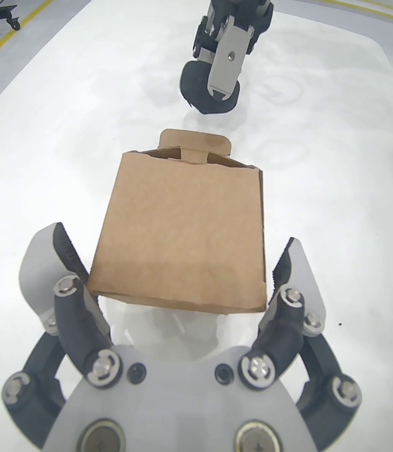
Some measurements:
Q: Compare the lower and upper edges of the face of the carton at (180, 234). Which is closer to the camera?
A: The lower edge
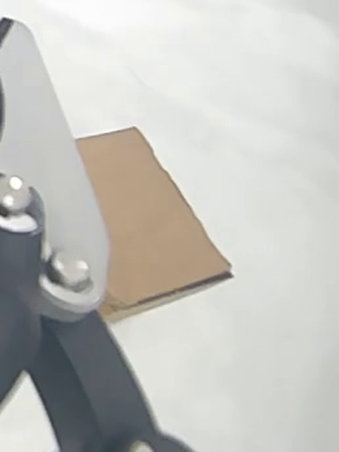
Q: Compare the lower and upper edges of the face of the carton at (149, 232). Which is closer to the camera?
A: The lower edge
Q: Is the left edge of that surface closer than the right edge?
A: Yep
